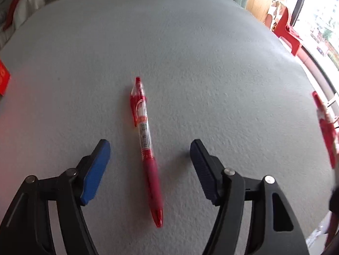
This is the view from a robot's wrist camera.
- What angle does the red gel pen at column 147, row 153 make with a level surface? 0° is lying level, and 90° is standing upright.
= 1°.
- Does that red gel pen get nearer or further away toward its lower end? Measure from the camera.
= Nearer.
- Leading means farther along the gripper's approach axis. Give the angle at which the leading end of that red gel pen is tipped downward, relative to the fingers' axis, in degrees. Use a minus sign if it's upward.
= -42
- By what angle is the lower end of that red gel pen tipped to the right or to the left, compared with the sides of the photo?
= Right by 10°.
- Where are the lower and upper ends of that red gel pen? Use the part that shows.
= column 161, row 227 and column 134, row 77
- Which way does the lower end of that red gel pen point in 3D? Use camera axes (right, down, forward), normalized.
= (0.24, 0.90, -0.37)
